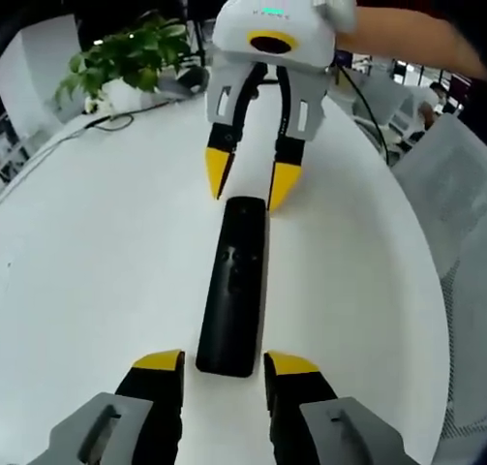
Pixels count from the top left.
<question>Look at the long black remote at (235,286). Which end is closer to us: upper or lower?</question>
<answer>lower</answer>
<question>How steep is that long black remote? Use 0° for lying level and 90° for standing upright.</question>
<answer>1°</answer>
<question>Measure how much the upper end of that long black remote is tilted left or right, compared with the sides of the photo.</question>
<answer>right by 8°</answer>
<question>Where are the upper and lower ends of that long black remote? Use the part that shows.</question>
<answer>(247,196) and (221,374)</answer>
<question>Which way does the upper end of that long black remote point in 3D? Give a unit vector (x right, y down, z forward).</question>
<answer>x=0.11, y=-0.81, z=0.57</answer>
